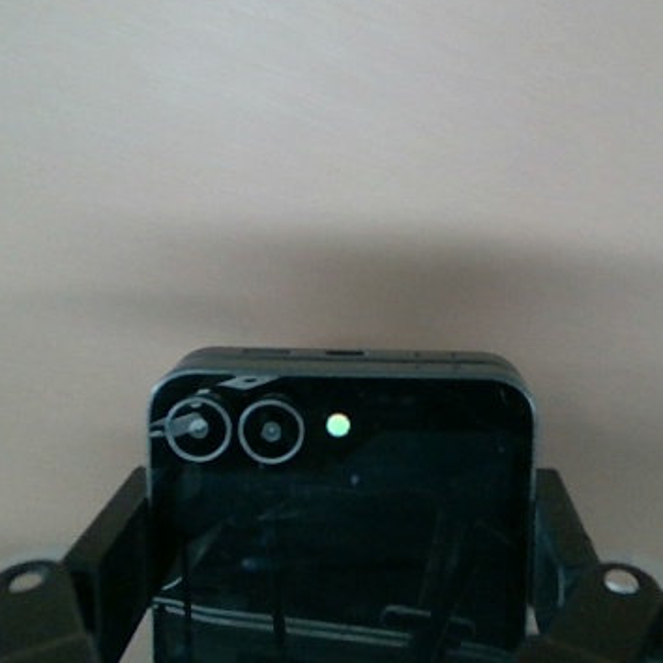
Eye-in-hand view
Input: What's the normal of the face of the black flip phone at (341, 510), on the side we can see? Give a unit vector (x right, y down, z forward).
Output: x=-0.09, y=0.21, z=-0.97
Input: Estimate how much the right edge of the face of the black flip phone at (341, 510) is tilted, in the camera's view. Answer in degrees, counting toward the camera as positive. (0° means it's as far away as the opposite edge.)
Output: 4
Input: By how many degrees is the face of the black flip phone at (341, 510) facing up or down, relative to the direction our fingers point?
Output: Up by 1 deg
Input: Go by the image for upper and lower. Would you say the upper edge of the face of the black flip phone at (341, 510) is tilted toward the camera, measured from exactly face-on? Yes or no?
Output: Yes
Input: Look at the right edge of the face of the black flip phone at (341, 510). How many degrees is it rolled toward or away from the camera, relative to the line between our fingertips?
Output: 0 deg
